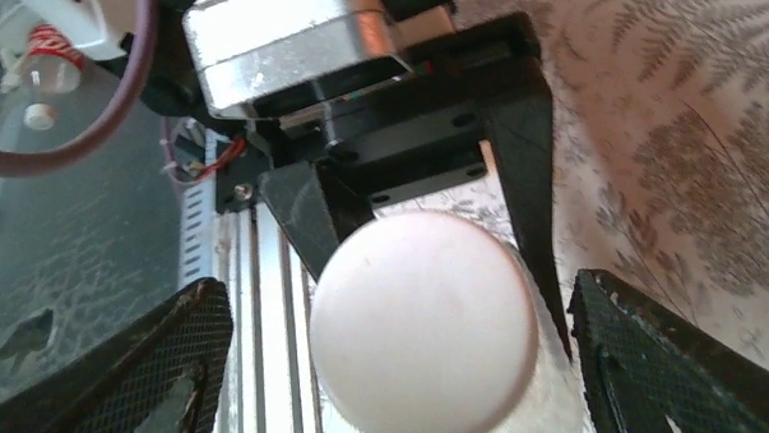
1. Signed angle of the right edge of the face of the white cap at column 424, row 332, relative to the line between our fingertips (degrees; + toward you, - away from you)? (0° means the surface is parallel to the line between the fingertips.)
13
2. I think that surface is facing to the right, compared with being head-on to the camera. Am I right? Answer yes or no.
no
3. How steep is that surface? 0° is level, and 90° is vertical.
13 deg
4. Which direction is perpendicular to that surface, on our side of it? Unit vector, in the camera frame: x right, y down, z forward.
[-0.26, -0.28, -0.93]
